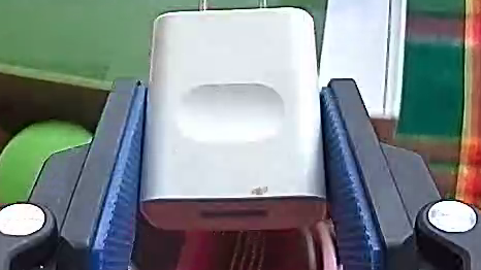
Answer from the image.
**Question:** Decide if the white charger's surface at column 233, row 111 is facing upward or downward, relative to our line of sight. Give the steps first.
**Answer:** Normal (right, down, forward): x=-0.07, y=-0.41, z=-0.91
Result: up

